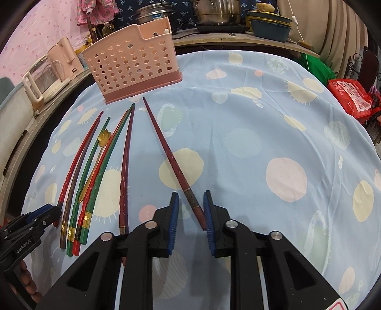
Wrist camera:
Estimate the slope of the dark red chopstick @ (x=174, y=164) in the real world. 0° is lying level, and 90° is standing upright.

0 degrees

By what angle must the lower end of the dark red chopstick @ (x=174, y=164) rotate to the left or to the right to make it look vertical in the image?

turn it left by 26 degrees

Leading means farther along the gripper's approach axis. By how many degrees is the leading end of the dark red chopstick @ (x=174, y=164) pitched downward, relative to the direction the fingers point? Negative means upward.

-36

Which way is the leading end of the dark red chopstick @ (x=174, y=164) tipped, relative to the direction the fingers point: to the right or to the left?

left

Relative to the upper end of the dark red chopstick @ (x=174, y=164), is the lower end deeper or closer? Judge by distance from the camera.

closer

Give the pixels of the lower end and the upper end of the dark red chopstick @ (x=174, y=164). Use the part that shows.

(x=207, y=229) and (x=143, y=97)

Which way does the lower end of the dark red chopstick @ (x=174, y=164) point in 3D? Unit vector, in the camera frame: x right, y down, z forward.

(0.42, 0.69, -0.60)

